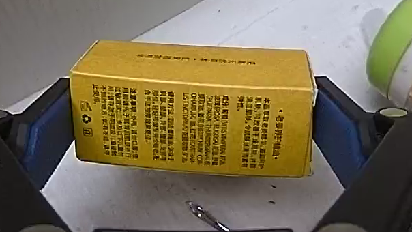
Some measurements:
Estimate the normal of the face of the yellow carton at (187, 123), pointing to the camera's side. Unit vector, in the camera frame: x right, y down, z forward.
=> [-0.10, 0.45, -0.89]
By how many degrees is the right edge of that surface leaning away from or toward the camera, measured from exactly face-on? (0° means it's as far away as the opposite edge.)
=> 9° toward
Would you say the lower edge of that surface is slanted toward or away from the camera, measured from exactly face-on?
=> Away
